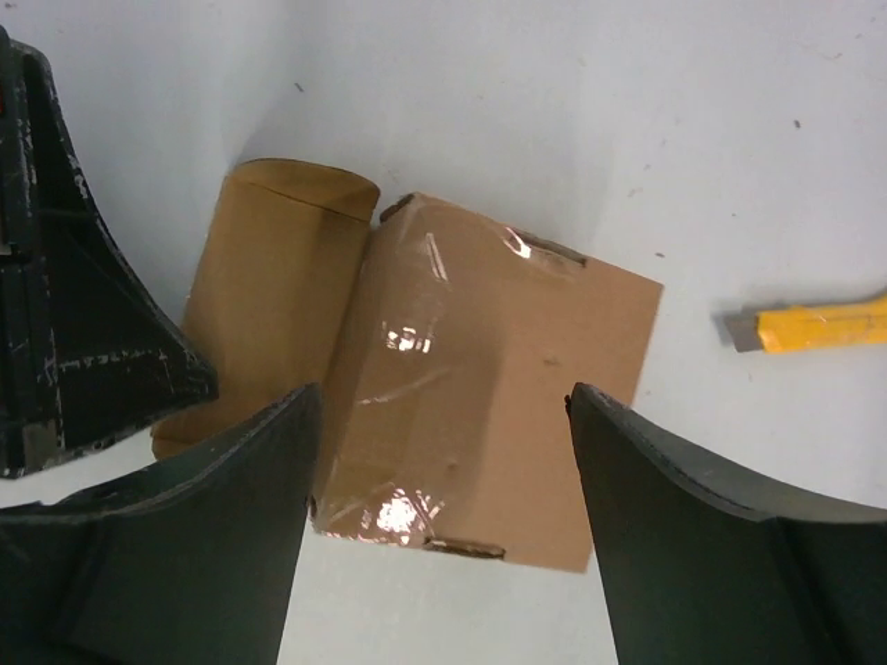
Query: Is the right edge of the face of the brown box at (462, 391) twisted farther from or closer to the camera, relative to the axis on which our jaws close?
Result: farther from the camera
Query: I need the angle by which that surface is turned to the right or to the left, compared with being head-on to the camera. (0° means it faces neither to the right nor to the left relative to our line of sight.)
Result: to the right by 18°
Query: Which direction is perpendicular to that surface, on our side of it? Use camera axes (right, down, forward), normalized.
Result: x=0.27, y=0.03, z=-0.96
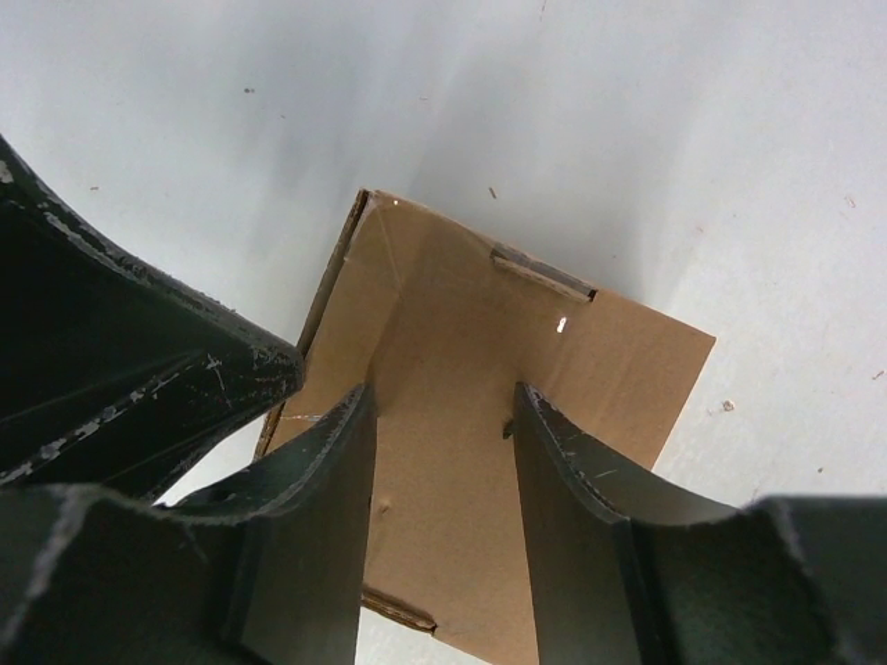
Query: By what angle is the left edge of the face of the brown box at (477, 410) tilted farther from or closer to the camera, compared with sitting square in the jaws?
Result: farther from the camera by 3°
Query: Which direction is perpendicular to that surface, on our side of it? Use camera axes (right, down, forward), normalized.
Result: x=-0.07, y=0.07, z=-1.00
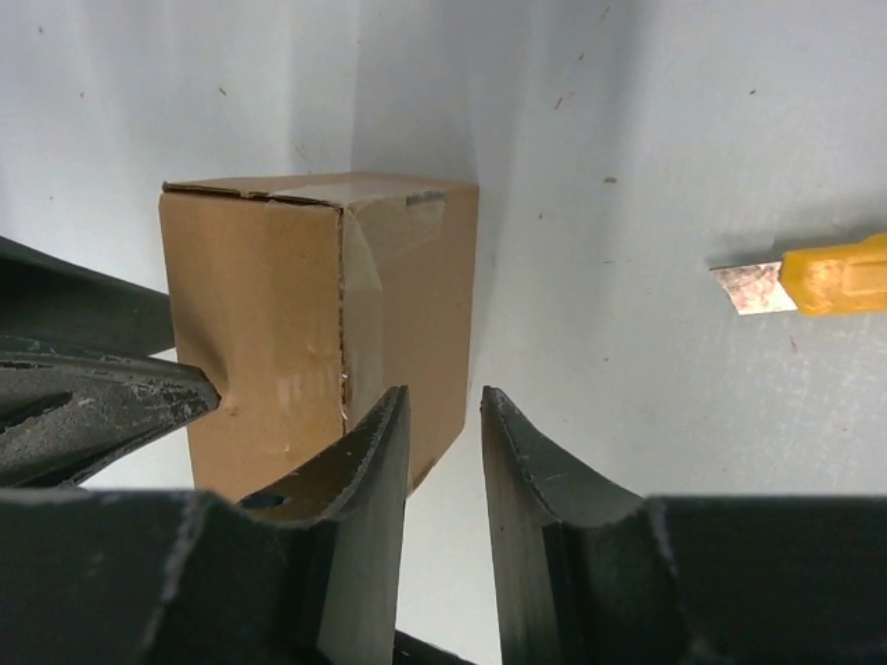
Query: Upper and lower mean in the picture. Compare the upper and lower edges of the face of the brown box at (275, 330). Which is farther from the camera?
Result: the lower edge
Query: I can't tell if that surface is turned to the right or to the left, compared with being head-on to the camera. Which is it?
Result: to the left
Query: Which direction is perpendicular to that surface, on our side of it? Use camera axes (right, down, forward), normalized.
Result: x=-0.39, y=0.27, z=-0.88
